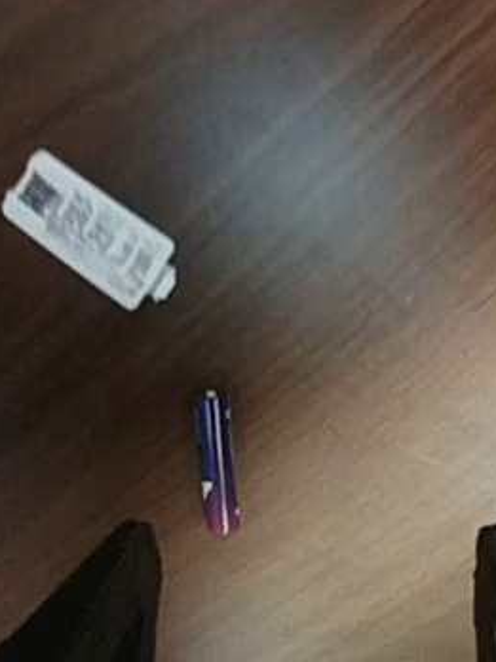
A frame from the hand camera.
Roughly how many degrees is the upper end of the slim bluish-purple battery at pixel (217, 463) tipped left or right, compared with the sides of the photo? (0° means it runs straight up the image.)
Left by 5°
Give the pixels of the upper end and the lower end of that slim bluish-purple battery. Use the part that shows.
(212, 390) and (223, 535)
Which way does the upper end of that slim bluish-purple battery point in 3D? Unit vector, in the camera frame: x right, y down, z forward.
(-0.06, -1.00, -0.02)
